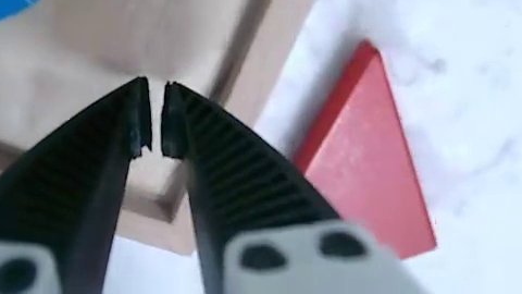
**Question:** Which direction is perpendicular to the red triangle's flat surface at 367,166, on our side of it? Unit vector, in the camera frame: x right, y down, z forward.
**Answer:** x=0.15, y=0.53, z=-0.83

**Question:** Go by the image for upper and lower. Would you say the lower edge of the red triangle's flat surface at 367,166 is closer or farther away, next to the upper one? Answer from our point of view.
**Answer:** Farther away

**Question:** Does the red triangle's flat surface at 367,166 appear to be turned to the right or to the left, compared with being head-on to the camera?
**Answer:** Right

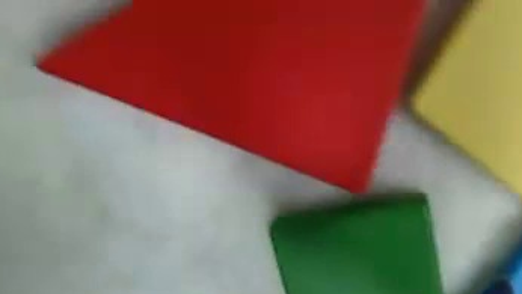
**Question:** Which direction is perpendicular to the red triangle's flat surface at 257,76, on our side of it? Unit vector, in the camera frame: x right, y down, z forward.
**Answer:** x=-0.21, y=0.20, z=-0.96

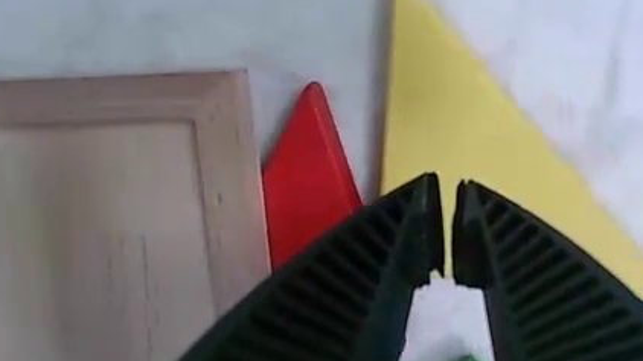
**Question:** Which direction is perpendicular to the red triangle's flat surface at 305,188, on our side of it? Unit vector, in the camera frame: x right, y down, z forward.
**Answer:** x=-0.31, y=0.25, z=-0.92

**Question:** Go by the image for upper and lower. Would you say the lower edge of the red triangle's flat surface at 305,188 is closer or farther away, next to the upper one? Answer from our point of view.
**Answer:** Farther away

